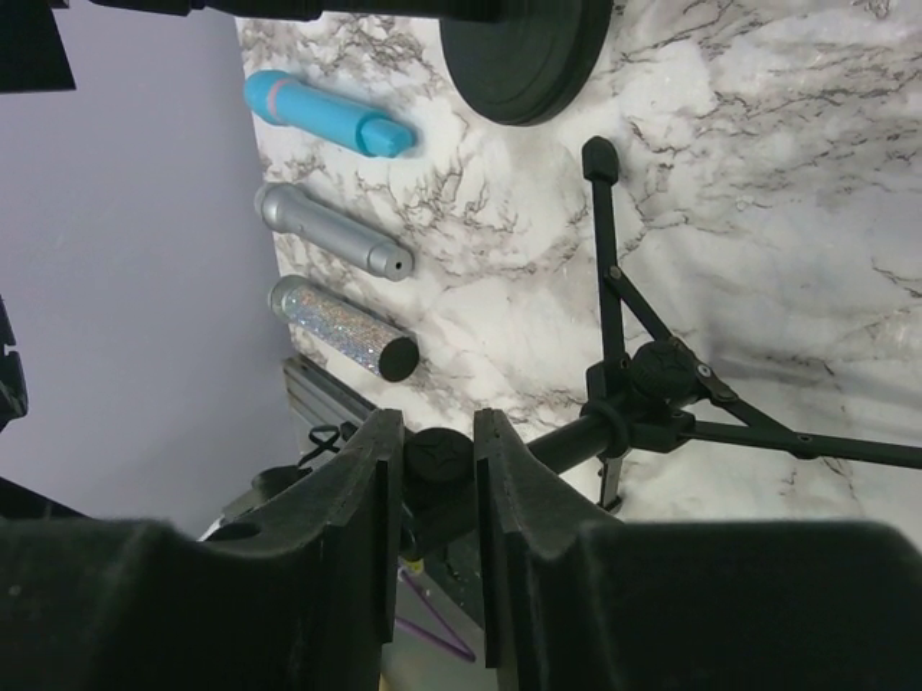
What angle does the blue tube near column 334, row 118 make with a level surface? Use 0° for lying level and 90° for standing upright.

5°

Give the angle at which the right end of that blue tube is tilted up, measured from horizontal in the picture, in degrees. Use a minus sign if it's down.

-20

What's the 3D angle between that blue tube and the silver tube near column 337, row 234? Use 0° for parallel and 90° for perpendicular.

4°

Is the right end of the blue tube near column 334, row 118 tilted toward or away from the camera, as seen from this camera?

toward the camera

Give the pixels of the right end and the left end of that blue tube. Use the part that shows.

column 417, row 148 and column 244, row 86

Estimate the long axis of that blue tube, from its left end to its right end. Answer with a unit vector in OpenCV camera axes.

x=0.66, y=0.44, z=-0.61

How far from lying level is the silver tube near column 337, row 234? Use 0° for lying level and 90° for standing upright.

5°

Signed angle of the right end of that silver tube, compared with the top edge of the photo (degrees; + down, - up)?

26

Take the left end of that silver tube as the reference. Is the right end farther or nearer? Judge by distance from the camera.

nearer

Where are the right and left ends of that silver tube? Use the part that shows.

column 412, row 271 and column 255, row 194

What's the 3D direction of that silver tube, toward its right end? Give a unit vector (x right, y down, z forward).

x=0.65, y=0.38, z=-0.66

